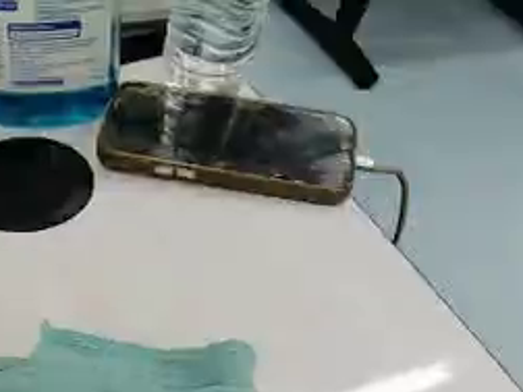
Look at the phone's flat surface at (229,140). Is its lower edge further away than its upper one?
no

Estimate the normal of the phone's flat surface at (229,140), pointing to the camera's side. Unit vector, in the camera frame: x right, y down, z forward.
x=0.27, y=-0.78, z=-0.57

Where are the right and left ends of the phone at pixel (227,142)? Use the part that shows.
(359,169) and (101,118)

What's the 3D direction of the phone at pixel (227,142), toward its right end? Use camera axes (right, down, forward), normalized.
x=0.96, y=0.27, z=0.09

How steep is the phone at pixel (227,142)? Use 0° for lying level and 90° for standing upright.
0 degrees

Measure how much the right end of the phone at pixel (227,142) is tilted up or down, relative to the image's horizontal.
down by 11 degrees

